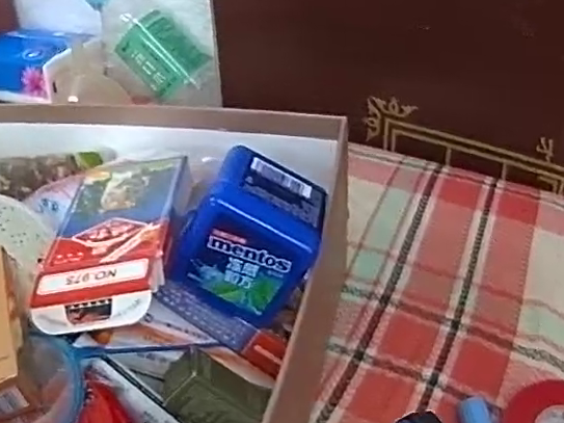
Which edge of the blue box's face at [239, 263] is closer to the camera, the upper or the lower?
Upper
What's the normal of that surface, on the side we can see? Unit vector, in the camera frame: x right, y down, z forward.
[-0.13, 0.48, -0.87]
